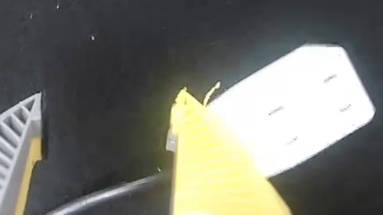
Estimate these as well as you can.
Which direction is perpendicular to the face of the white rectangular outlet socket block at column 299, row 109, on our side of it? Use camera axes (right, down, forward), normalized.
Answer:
(0.25, 0.09, -0.96)
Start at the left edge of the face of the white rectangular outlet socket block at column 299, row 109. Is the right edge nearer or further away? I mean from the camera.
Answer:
further away
